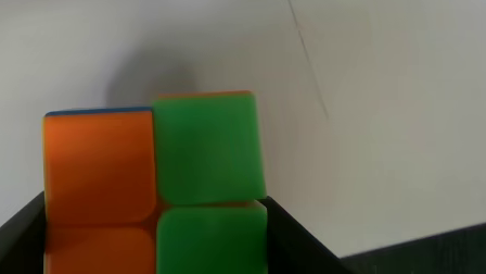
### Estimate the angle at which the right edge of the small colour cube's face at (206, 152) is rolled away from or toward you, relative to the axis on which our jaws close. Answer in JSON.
{"direction": "none", "degrees": 0}

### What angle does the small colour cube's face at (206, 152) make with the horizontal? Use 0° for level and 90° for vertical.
6 deg

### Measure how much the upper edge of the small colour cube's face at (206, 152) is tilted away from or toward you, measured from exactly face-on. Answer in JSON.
{"direction": "toward", "degrees": 3}

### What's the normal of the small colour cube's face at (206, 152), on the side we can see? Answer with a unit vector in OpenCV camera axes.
(0.23, 0.00, -0.97)

